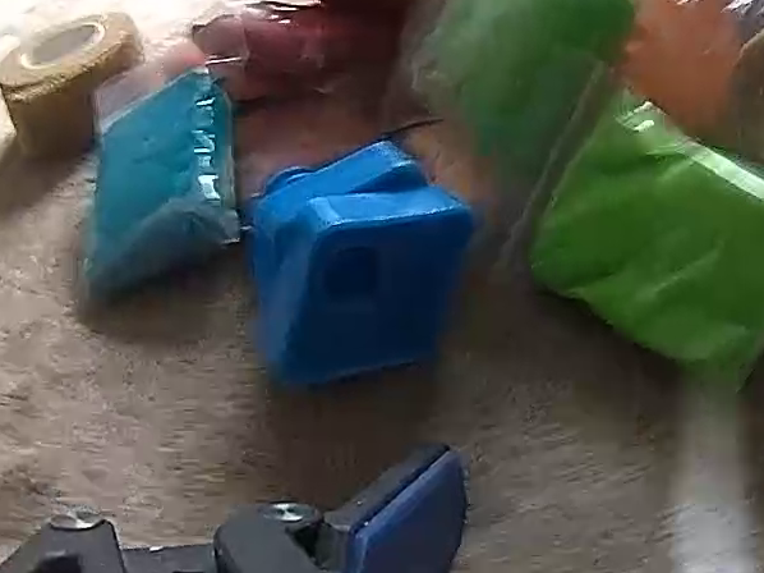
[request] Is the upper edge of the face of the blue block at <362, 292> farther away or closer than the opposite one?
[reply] Closer.
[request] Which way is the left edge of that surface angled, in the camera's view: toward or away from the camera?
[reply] Toward the camera.
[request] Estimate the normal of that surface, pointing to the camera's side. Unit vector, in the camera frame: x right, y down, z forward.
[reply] [0.38, 0.39, -0.84]
